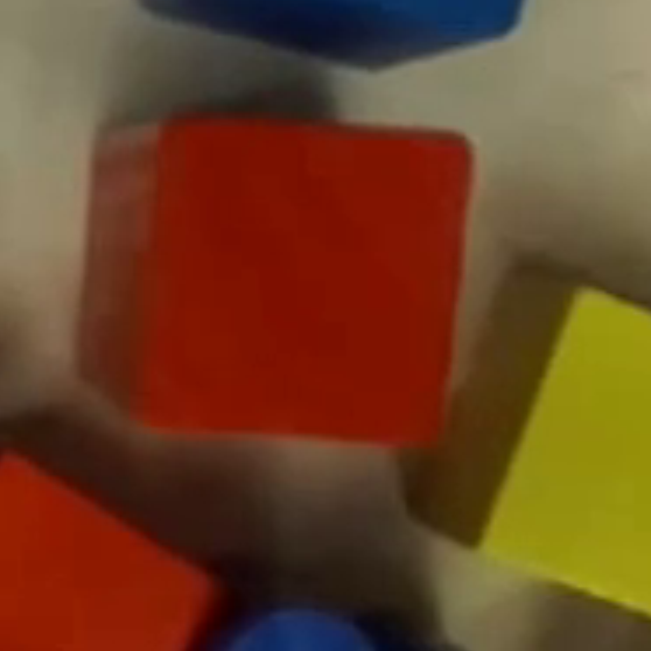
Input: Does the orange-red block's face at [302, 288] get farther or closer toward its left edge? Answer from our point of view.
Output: Closer
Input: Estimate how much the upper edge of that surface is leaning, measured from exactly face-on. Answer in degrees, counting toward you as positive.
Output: -1
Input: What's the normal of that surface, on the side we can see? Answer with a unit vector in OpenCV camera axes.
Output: [0.26, -0.01, -0.97]
